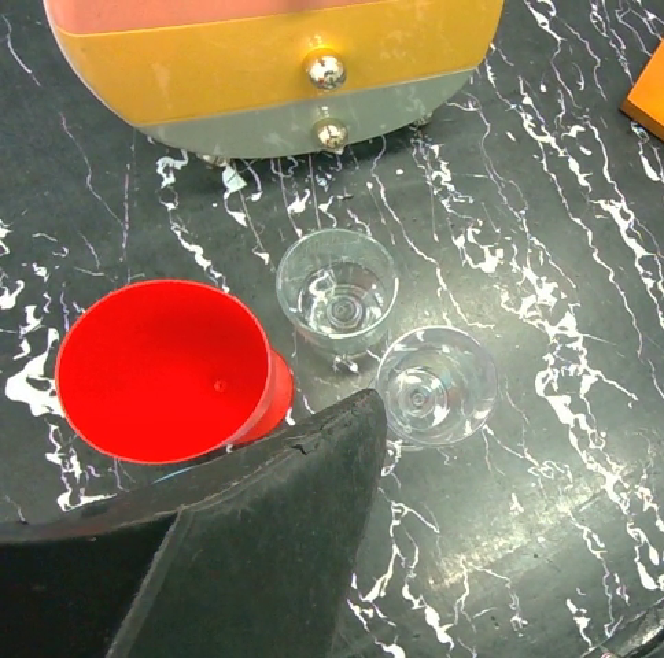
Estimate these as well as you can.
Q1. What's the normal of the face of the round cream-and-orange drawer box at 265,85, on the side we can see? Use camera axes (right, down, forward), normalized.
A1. [0.30, 0.93, -0.21]

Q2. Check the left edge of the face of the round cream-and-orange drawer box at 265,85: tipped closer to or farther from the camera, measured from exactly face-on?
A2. closer

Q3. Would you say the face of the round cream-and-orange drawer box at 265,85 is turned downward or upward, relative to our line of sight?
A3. down

